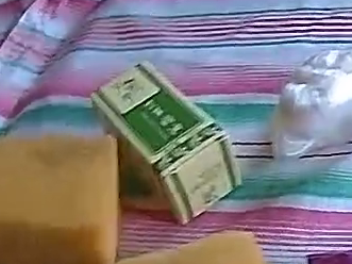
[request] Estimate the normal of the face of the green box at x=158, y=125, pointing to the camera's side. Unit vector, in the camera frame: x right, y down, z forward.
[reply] [-0.25, -0.71, -0.66]
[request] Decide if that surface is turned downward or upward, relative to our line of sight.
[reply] up
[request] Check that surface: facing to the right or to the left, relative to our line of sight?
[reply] left
